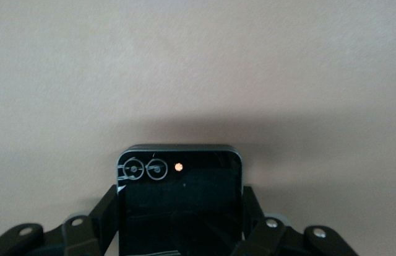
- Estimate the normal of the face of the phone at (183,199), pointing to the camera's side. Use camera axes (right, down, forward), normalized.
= (0.03, 0.08, -1.00)
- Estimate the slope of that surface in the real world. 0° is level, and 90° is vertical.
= 2 deg
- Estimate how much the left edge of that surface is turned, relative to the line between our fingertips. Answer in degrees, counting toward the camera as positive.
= 2
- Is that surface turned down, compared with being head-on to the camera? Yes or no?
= yes
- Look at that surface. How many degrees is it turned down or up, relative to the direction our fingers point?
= up by 7 deg
